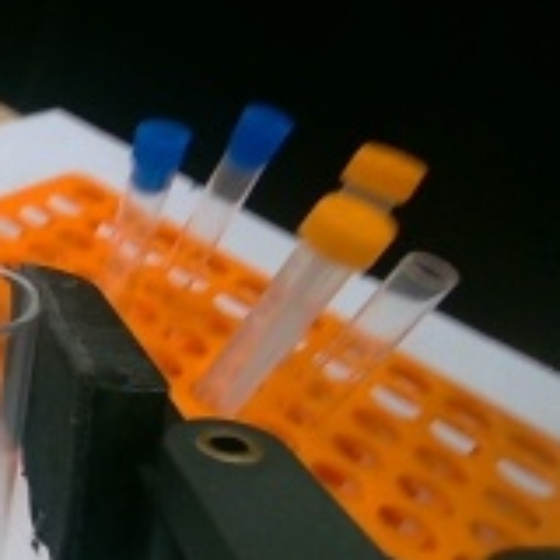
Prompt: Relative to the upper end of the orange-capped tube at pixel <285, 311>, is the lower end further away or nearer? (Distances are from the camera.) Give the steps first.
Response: Ends: lower <207, 410>; upper <369, 202>
Axis, upper to lower (right, down, forward): (-0.46, 0.70, 0.55)
Result: Further away.

